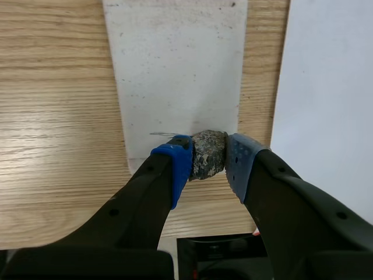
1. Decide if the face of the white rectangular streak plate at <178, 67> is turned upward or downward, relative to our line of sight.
down
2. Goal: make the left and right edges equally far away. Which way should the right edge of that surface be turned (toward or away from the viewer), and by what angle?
turn it toward the viewer by 3°
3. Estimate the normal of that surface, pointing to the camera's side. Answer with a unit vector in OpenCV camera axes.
(0.08, 0.45, -0.89)
